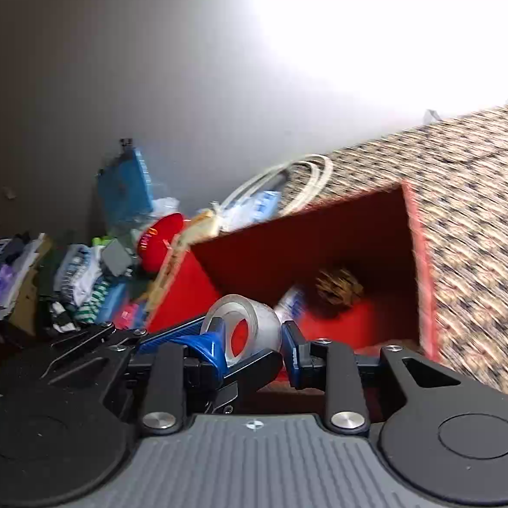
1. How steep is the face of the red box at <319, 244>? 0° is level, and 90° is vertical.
84°
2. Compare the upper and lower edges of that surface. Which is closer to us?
upper
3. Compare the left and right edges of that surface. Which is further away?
left
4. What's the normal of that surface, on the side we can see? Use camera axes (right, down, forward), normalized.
[-0.31, 0.66, -0.69]
